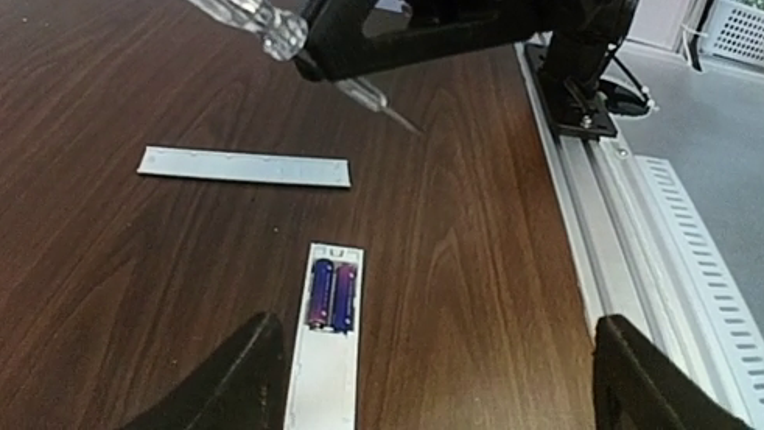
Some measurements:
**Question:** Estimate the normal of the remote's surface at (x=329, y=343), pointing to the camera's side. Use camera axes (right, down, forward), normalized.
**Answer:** [0.13, -0.73, -0.67]

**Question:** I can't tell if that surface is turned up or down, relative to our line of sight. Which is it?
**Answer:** up

